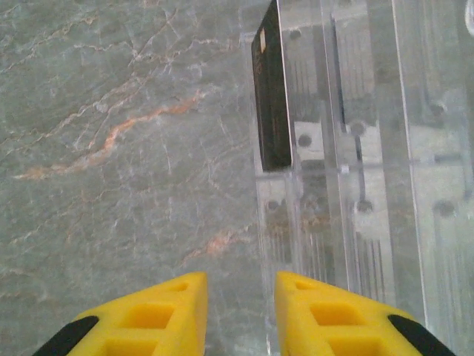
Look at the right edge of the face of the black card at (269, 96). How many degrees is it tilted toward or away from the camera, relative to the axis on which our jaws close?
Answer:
toward by 78°
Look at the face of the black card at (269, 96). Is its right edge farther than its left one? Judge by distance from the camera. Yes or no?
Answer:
no
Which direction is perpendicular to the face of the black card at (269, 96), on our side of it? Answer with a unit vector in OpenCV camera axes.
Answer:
x=-0.98, y=0.08, z=-0.19
